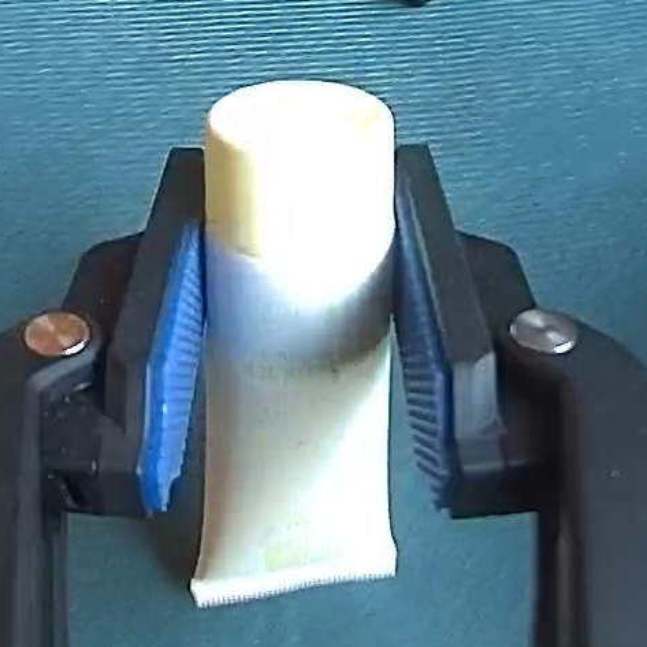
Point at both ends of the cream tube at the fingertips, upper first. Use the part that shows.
300,81 and 293,611

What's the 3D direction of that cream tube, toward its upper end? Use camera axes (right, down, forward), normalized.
x=0.02, y=-0.81, z=-0.59

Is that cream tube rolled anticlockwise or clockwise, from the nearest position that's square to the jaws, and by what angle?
0°.

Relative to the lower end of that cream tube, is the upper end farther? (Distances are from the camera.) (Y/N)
N

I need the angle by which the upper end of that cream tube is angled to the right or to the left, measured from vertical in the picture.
1° right.

